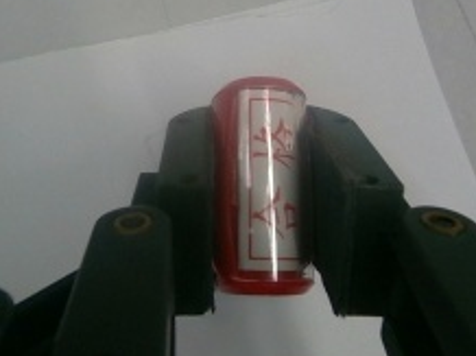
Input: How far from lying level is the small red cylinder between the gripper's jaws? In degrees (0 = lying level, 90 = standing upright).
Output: 4 degrees
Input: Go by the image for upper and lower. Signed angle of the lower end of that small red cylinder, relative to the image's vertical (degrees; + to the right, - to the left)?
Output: 0
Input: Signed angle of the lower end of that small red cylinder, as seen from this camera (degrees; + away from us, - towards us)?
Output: -13
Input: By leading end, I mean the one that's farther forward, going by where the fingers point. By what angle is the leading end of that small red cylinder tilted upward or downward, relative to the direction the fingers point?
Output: up by 53 degrees
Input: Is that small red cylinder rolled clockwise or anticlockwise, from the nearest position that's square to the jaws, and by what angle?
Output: clockwise by 1 degree
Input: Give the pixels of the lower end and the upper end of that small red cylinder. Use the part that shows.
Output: column 260, row 294 and column 258, row 77
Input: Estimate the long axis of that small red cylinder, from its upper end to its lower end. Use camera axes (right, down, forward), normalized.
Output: x=-0.01, y=0.97, z=-0.22
